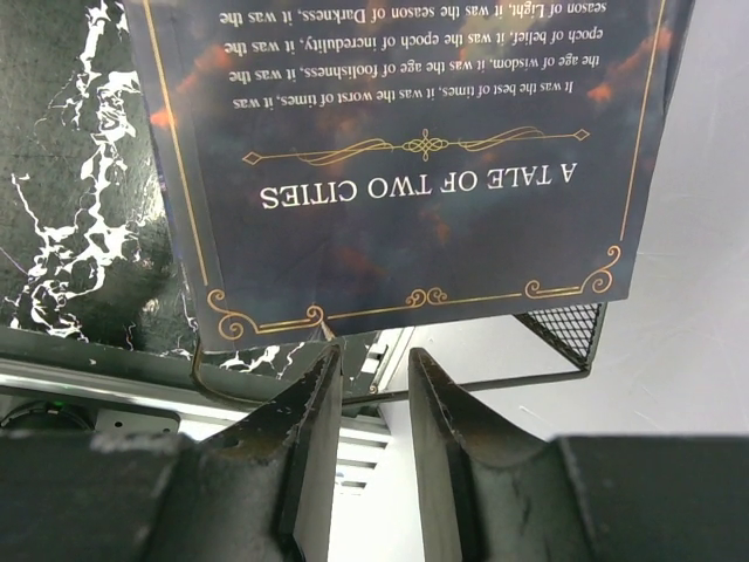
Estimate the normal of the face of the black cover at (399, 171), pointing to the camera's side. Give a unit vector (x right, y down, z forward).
(0.16, 0.38, -0.91)
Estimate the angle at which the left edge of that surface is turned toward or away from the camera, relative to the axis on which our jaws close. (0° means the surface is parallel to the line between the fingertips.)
toward the camera by 10 degrees
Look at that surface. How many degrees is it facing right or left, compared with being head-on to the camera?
right by 12 degrees
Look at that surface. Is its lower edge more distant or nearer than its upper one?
more distant
